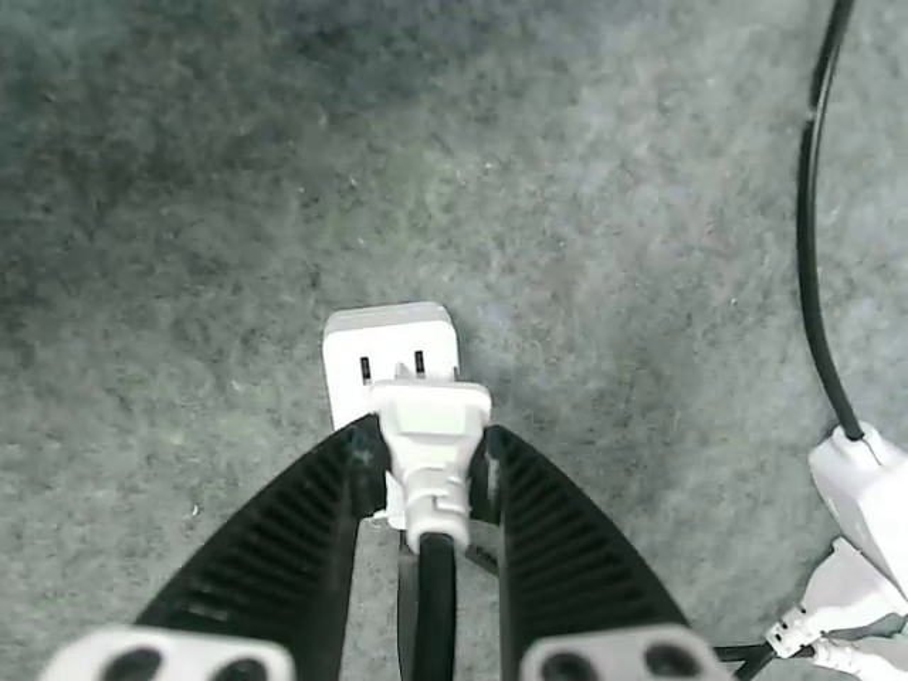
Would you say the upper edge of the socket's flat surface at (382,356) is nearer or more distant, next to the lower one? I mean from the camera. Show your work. Normal (right, down, forward): x=0.05, y=0.24, z=-0.97
Result: nearer
